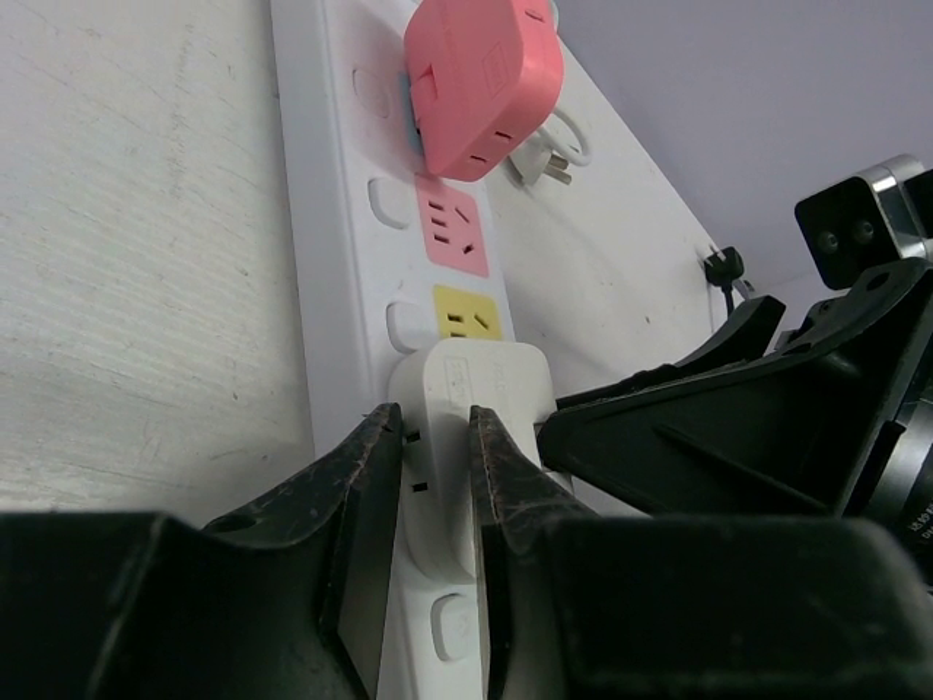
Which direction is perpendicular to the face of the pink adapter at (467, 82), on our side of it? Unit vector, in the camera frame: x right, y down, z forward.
x=-0.75, y=0.07, z=-0.66
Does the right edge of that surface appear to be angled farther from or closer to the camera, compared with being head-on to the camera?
Closer to the camera
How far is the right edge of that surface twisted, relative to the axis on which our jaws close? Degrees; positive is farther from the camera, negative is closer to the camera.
-49
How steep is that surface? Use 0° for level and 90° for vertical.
78 degrees
